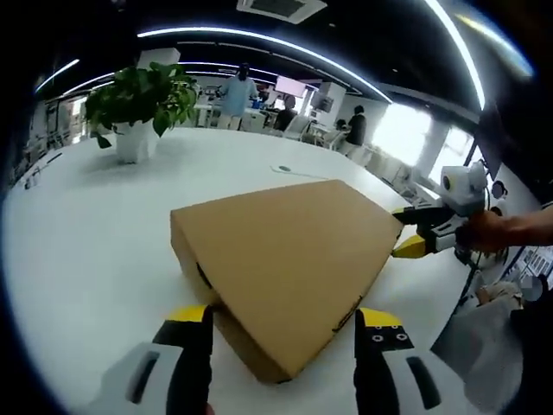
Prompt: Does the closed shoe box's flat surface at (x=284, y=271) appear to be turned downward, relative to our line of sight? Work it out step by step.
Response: Normal (right, down, forward): x=0.27, y=-0.81, z=-0.51
Result: no

